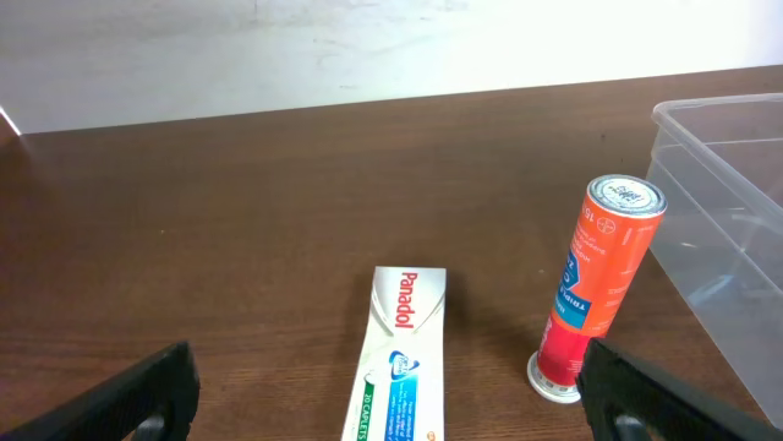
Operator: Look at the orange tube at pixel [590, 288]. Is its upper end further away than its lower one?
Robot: Nope.
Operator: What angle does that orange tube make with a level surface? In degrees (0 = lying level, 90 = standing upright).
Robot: 87°.
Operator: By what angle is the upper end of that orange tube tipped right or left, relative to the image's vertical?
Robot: 24° right.
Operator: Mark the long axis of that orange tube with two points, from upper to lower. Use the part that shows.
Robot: [638, 177] and [542, 397]
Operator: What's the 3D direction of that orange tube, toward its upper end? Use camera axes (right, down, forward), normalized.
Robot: x=-0.05, y=-0.75, z=-0.66
